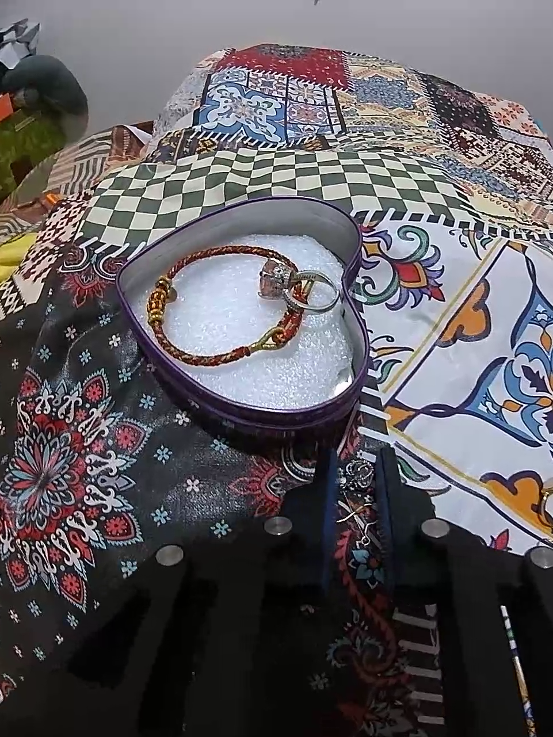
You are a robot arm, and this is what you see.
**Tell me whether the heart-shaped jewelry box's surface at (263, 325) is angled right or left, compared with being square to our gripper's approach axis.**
right

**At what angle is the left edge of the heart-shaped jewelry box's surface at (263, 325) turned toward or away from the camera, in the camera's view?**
5° away from the camera

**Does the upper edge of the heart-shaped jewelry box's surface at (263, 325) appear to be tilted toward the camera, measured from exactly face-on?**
no

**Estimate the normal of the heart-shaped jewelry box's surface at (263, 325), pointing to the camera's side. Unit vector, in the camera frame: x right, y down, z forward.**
x=-0.05, y=-0.49, z=-0.87

